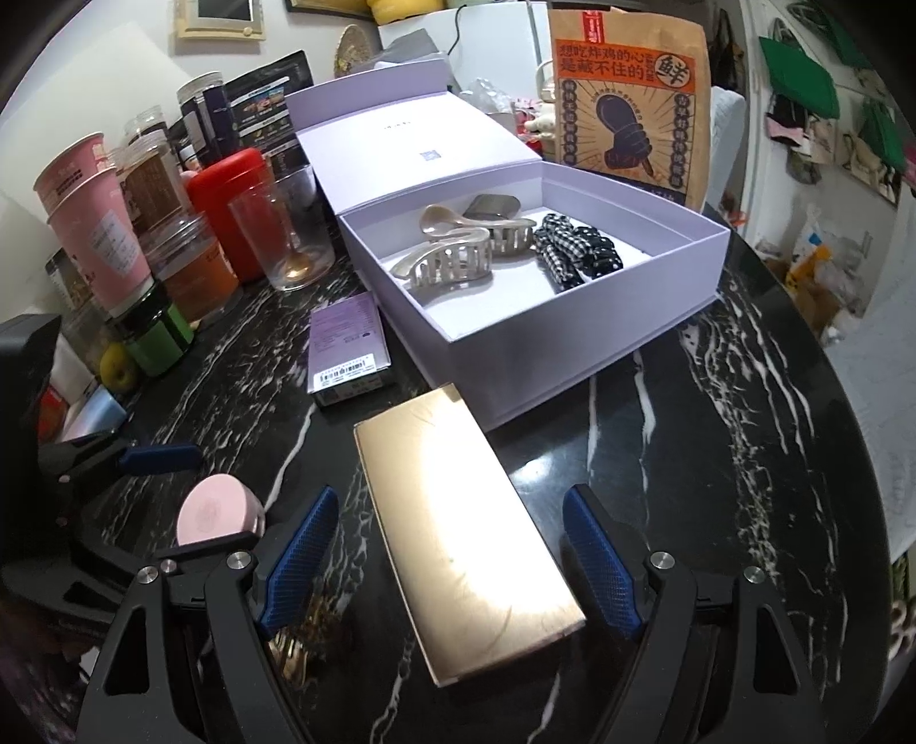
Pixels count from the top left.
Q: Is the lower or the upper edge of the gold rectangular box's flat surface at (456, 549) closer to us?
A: lower
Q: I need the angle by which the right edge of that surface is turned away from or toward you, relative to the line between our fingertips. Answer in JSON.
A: {"direction": "toward", "degrees": 12}
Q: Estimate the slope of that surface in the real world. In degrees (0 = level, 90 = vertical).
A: 3 deg
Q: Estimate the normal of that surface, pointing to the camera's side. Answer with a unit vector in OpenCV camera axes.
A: [-0.19, -0.68, -0.70]
